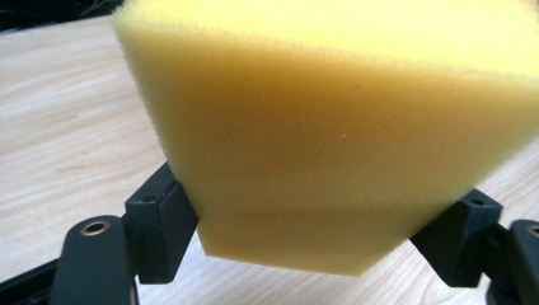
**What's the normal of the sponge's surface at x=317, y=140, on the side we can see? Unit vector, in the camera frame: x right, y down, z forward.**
(-0.14, 0.78, -0.62)

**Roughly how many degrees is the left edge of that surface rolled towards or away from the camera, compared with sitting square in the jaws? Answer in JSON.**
{"direction": "away", "degrees": 8}

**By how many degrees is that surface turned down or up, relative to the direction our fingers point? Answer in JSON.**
{"direction": "down", "degrees": 34}

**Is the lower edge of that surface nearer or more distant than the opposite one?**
More distant.

